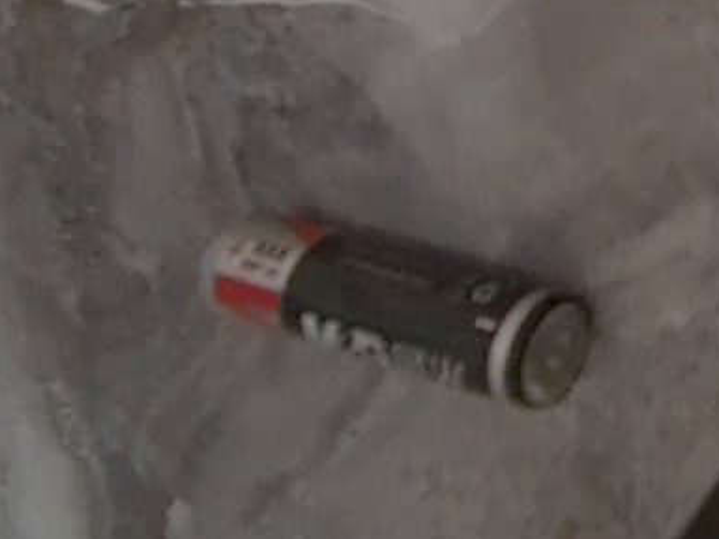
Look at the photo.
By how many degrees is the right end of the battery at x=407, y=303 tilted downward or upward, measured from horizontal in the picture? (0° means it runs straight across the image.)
16° down
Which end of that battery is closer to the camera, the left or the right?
right
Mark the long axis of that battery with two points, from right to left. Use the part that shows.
x=586, y=356 and x=211, y=245
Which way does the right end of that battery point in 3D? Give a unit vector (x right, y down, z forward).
[0.68, 0.26, -0.69]
